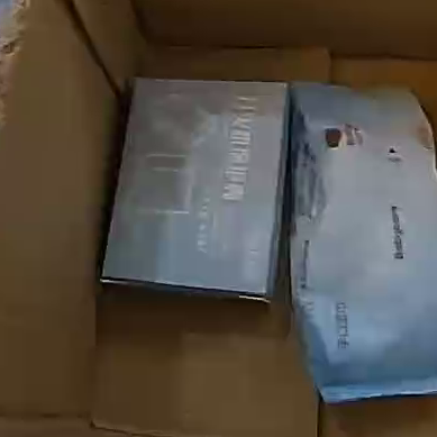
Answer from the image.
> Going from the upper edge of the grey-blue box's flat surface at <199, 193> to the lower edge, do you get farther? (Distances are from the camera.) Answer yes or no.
no
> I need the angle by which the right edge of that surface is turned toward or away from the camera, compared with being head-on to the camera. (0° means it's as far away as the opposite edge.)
13° toward the camera
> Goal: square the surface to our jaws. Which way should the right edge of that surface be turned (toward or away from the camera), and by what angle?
turn it 11° away from the camera
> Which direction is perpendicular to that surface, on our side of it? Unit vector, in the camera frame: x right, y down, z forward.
[-0.19, -0.23, -0.95]
